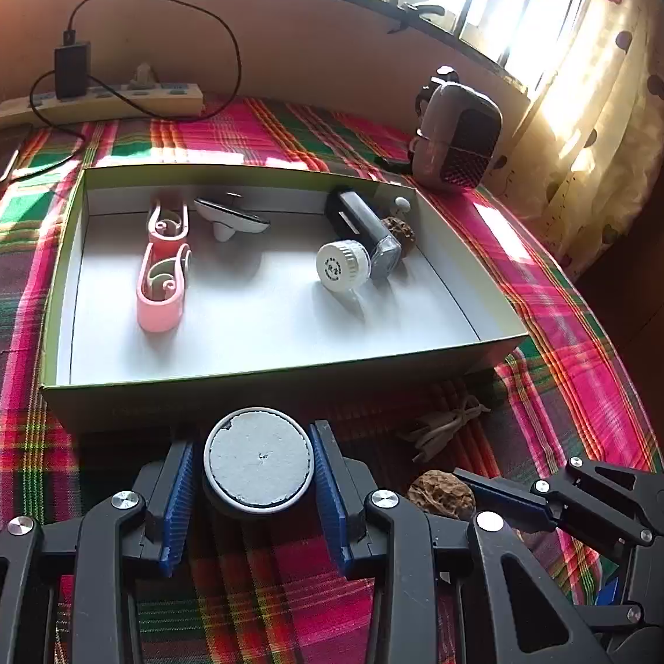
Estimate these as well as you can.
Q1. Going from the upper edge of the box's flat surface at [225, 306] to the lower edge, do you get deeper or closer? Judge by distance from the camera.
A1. Closer

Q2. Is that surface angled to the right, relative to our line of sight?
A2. Yes

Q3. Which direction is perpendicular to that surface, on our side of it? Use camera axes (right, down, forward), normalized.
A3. [0.36, -0.60, -0.72]

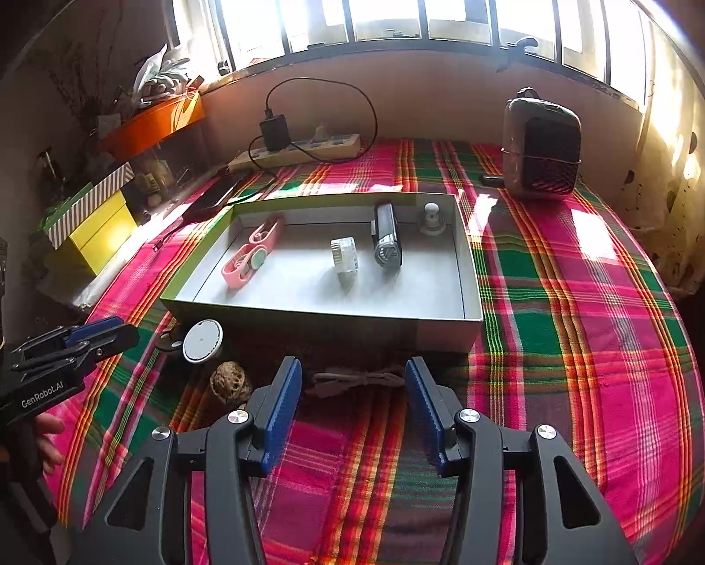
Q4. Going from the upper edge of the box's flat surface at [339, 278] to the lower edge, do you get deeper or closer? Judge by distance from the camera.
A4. Closer

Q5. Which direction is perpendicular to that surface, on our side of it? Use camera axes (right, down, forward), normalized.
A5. [-0.13, -0.68, -0.72]

